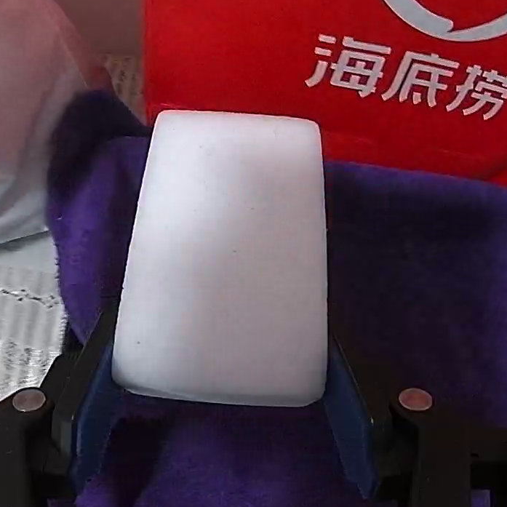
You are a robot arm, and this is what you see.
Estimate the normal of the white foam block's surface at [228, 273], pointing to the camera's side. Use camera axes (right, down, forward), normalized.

(0.08, -0.39, -0.92)

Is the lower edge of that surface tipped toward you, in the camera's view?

yes

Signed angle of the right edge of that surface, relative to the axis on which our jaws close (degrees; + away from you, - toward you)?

0

